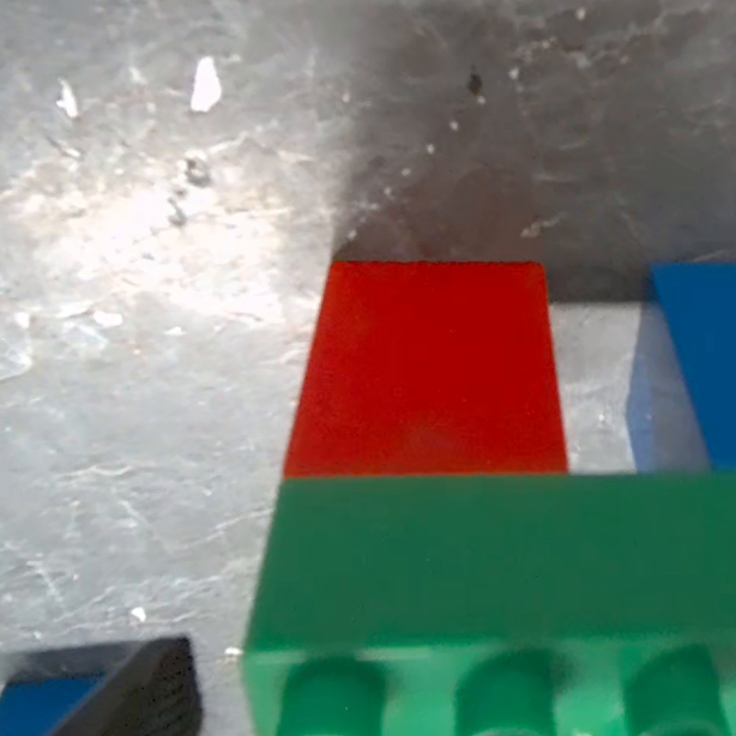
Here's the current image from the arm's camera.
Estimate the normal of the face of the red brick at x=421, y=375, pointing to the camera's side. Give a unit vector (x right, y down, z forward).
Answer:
x=-0.06, y=-0.72, z=-0.69
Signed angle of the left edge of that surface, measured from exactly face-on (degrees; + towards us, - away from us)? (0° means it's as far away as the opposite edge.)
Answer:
-2
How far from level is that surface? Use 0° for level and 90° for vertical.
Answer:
88 deg
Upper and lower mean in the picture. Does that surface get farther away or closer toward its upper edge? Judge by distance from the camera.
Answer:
farther away
